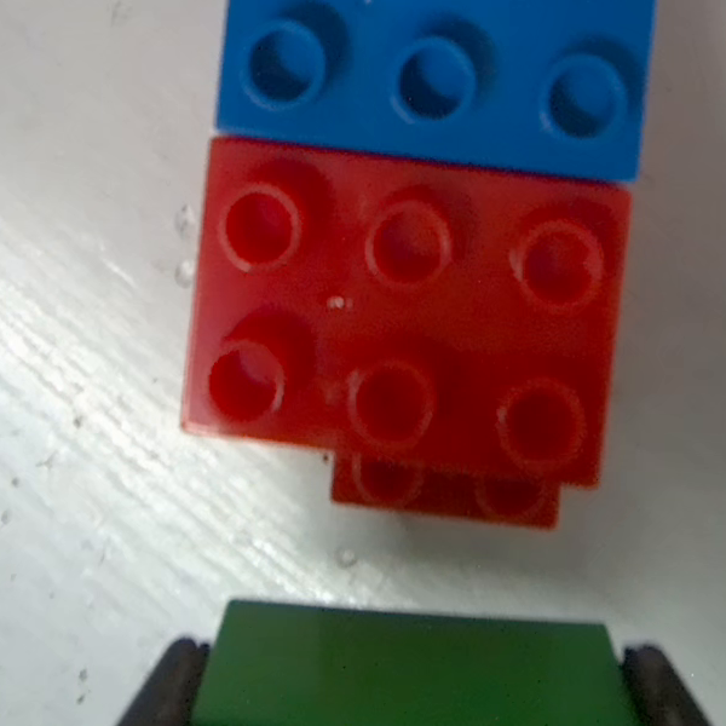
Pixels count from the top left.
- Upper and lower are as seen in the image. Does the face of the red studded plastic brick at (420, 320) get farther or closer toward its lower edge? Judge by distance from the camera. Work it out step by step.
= Normal (right, down, forward): [-0.07, 0.38, -0.92]
Result: Farther.
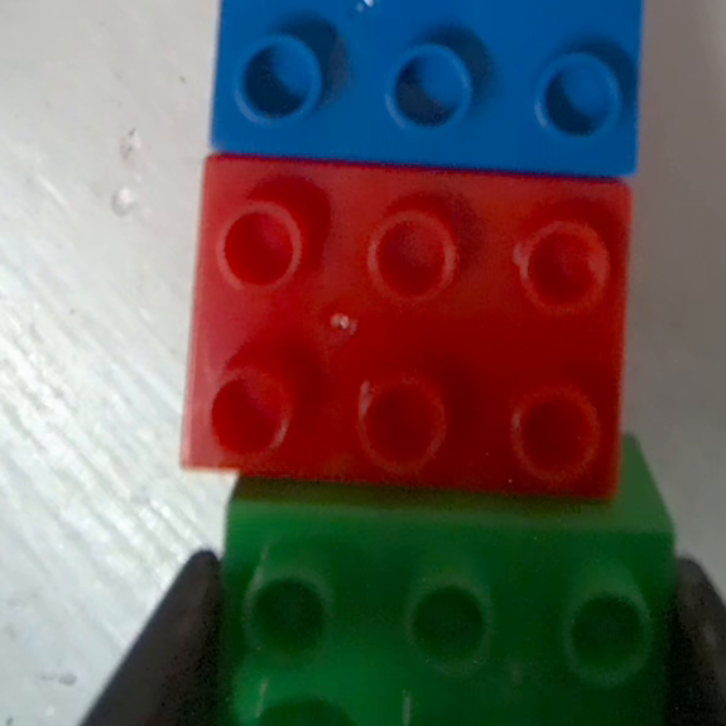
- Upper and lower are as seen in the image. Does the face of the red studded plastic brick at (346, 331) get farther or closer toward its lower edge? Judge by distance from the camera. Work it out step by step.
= Normal (right, down, forward): [-0.08, 0.30, -0.95]
Result: Farther.
